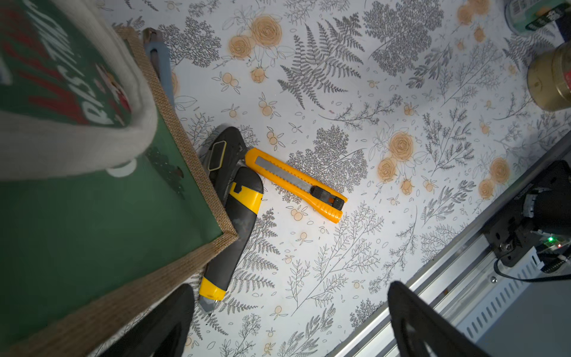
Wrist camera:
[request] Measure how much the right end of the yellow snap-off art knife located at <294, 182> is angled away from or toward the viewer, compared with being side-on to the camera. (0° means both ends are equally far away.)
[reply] away from the viewer by 6°
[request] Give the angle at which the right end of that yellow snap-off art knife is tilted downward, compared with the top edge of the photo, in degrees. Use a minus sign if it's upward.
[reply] 31
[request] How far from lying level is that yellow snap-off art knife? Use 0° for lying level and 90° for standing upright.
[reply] 4°
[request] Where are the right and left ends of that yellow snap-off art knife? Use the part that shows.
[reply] <344, 212> and <246, 153>
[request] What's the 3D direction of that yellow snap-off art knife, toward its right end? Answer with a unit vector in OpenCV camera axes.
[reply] x=0.87, y=0.49, z=0.05
